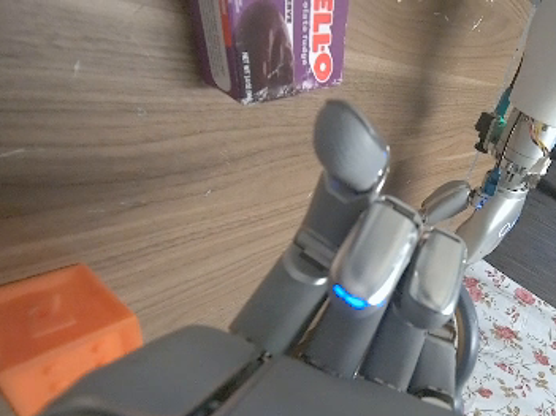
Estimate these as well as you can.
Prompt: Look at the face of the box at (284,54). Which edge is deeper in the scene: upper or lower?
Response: Lower

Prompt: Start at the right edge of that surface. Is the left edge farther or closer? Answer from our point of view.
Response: Closer

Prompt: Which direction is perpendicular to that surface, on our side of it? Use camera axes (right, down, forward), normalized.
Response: [0.67, 0.40, -0.63]

